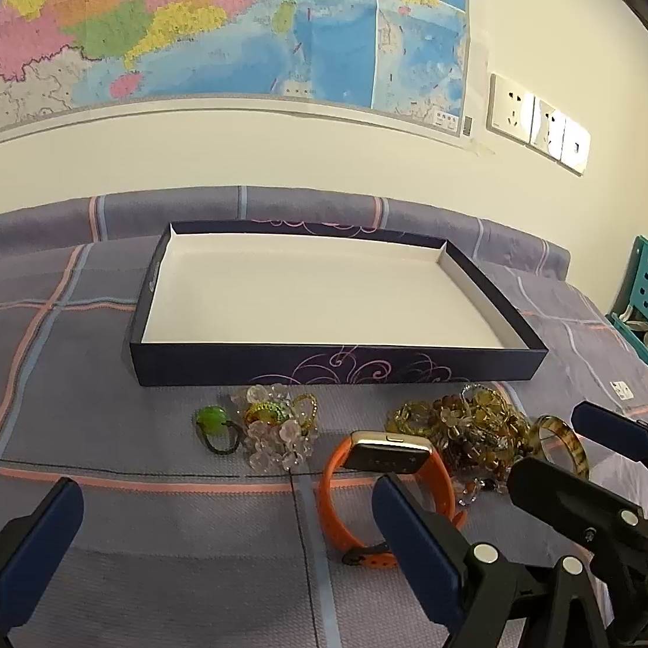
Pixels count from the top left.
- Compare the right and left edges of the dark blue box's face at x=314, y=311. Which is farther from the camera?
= Right.
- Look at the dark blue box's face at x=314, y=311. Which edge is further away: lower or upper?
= Upper.
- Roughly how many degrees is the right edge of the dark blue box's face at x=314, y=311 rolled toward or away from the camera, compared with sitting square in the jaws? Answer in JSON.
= {"direction": "toward", "degrees": 1}
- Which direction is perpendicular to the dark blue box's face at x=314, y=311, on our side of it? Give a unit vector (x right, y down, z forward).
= x=0.18, y=-0.79, z=-0.59
